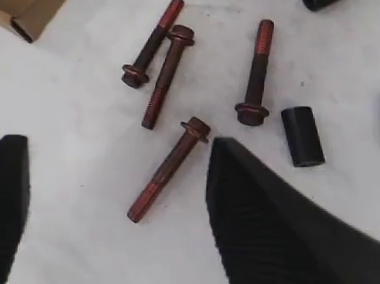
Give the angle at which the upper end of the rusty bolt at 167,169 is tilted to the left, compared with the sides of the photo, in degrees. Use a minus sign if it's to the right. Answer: -36
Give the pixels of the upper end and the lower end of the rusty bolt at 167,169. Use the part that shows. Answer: 202,121 and 131,220
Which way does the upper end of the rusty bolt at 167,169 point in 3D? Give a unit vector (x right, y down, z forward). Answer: (0.59, -0.81, 0.08)
